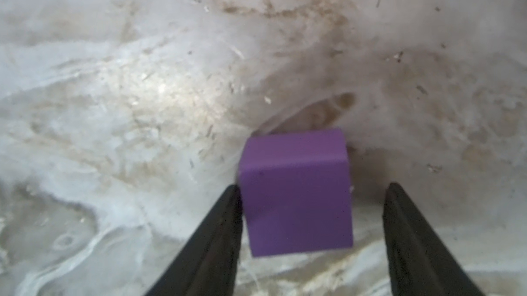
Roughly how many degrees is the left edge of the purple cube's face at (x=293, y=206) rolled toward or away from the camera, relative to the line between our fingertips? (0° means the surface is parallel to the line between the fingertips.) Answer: Toward by 1 deg.
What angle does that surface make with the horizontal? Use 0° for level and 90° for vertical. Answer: 3 deg.
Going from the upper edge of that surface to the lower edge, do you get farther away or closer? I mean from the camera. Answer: Farther away.
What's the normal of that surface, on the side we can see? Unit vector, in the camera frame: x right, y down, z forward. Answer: x=-0.13, y=0.50, z=-0.85
